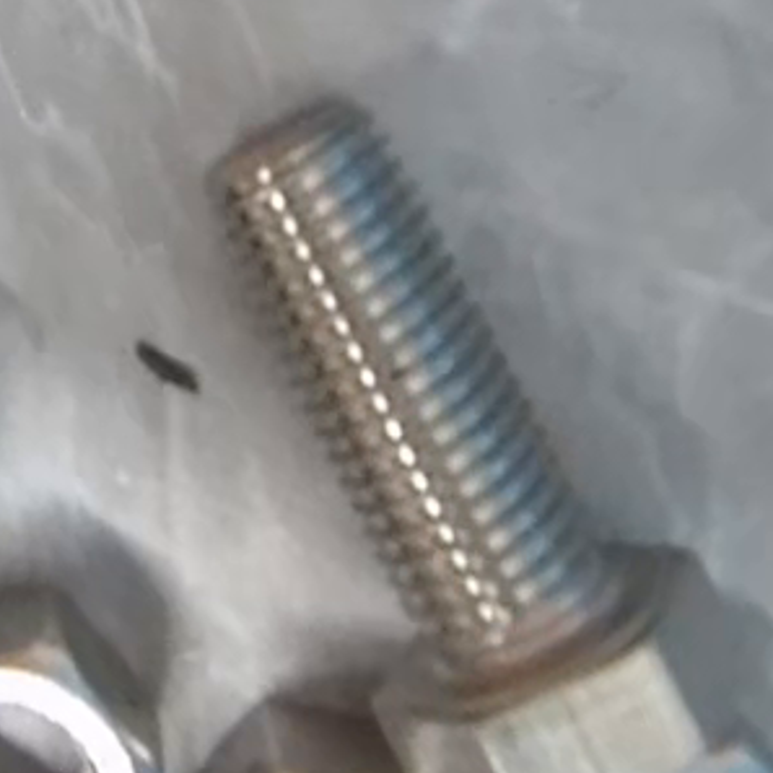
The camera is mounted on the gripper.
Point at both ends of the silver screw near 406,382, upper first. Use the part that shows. 284,119 and 541,673
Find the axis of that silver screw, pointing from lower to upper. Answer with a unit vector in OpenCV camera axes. (-0.41, -0.88, -0.23)
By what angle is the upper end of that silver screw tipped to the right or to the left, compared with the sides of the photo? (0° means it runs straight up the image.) to the left by 25°
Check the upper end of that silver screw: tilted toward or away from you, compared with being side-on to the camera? toward me
